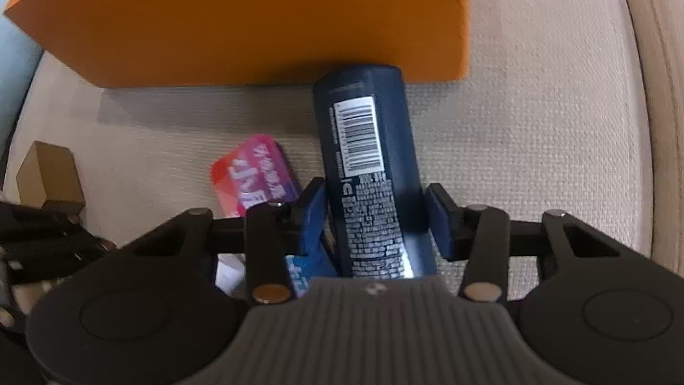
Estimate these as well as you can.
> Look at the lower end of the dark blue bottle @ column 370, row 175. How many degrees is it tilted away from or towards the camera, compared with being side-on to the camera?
Towards by 6 degrees.
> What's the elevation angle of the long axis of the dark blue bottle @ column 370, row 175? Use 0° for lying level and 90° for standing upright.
9 degrees.
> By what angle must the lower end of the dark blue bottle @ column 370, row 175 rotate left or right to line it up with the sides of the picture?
Turn it left by 9 degrees.
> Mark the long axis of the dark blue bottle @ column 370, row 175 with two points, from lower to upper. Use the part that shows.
column 387, row 282 and column 353, row 67
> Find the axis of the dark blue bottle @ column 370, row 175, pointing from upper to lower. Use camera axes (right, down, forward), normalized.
(0.14, 0.99, -0.07)
